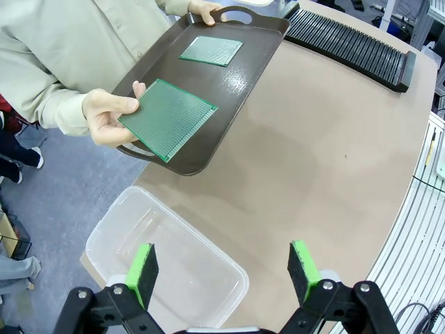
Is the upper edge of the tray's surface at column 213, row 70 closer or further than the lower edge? further
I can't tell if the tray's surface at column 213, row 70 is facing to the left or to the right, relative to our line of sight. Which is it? left
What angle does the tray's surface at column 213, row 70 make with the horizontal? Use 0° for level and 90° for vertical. 4 degrees
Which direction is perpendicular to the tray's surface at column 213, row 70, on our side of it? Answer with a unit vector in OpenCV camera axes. [-0.22, -0.41, -0.89]
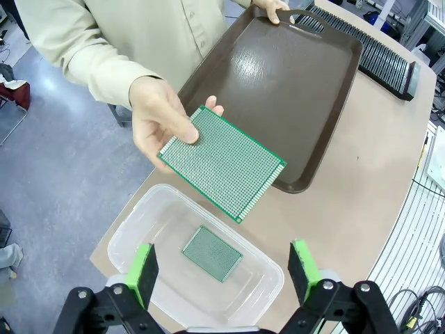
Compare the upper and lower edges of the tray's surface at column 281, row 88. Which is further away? the upper edge
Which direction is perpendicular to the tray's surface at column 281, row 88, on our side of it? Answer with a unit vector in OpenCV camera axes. [-0.15, -0.26, -0.95]
